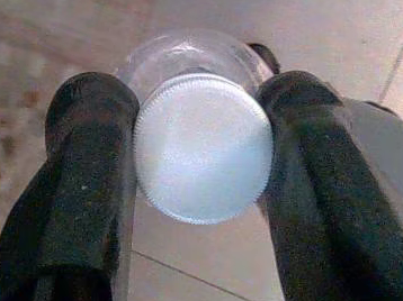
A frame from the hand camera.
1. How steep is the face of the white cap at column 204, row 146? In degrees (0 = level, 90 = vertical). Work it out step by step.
Normal (right, down, forward): x=0.06, y=0.23, z=-0.97
Up: x=-0.03, y=0.26, z=-0.96
Result: 5 degrees.
